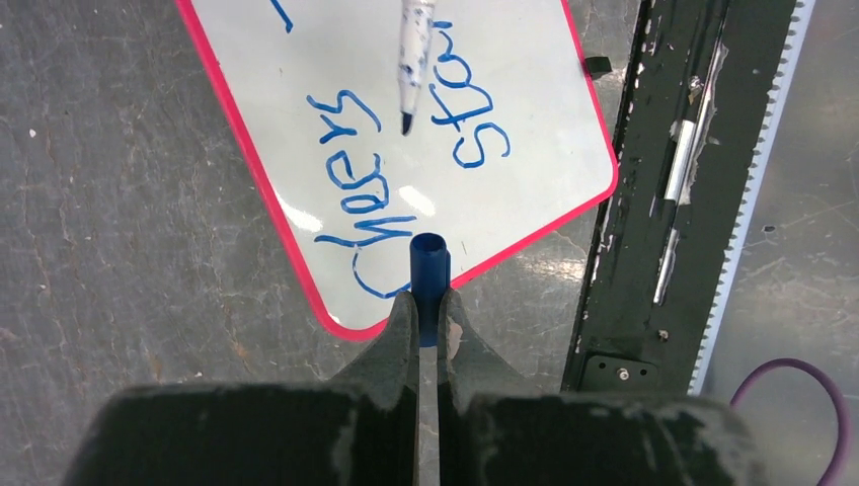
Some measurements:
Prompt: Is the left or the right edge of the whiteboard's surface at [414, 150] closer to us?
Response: left

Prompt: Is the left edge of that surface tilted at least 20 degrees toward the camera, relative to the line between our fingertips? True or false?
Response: true

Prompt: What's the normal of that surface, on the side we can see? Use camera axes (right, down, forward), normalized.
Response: x=0.53, y=-0.07, z=-0.85

